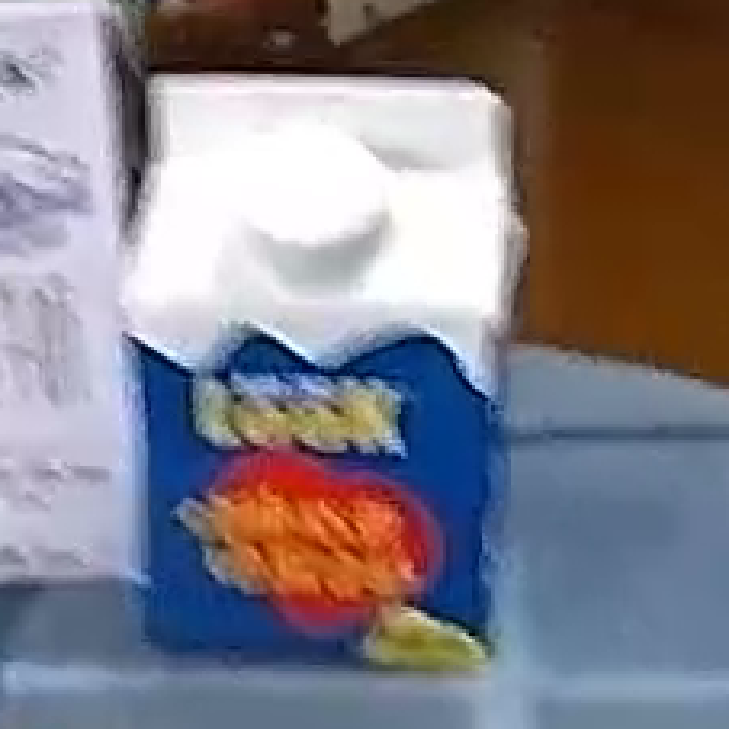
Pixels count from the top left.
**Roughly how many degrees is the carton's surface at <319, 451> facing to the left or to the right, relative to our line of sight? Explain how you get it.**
Normal (right, down, forward): (-0.09, 0.33, -0.94)
Result: To the left by 7°.

